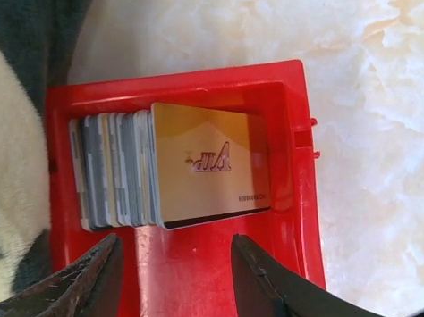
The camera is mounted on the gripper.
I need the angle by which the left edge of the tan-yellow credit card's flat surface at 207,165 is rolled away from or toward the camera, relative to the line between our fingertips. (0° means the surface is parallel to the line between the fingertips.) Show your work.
Normal (right, down, forward): (0.72, -0.08, -0.69)
Line between the fingertips: (1.00, 0.01, 0.07)
Result: 42° toward

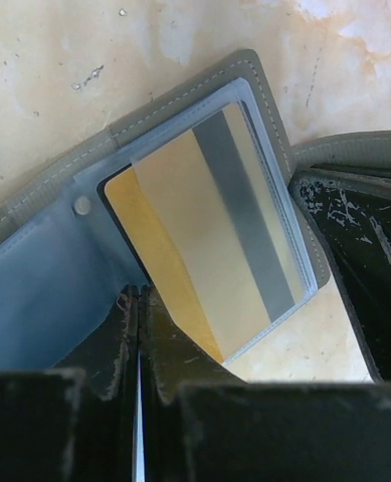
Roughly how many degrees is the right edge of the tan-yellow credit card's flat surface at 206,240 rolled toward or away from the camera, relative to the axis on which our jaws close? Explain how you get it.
Normal (right, down, forward): (0.52, 0.25, -0.82)
Line between the fingertips: (0.99, 0.00, 0.13)
Result: 24° away

